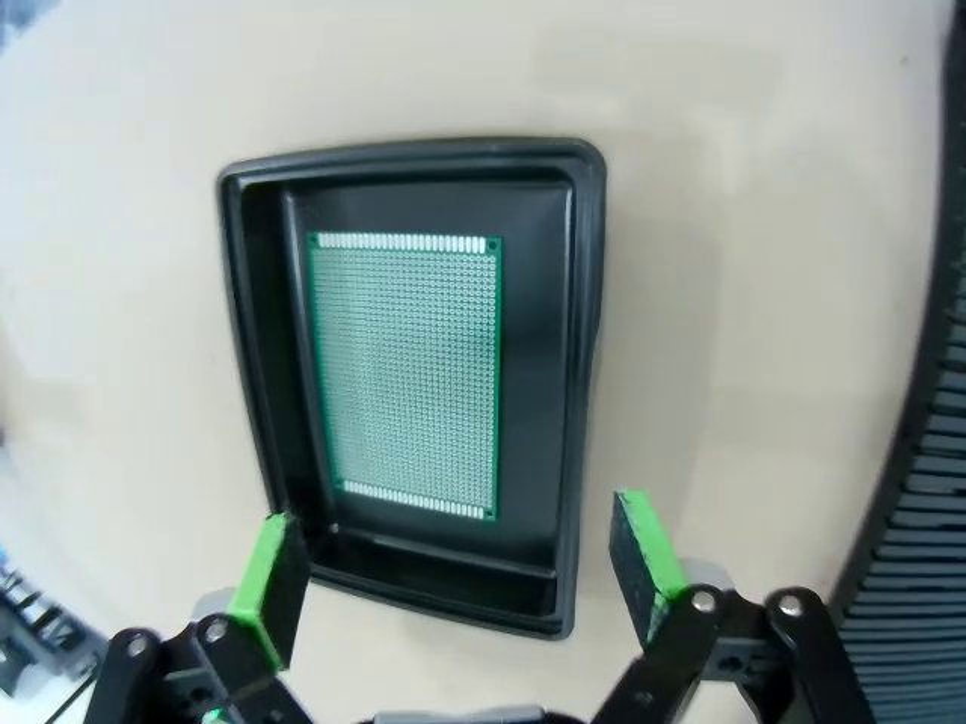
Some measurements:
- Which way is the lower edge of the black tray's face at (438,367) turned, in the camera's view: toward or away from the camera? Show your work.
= Normal (right, down, forward): (-0.29, 0.33, -0.90)
Result: away
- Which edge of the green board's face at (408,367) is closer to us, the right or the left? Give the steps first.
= Normal (right, down, forward): (-0.29, 0.33, -0.90)
Result: right
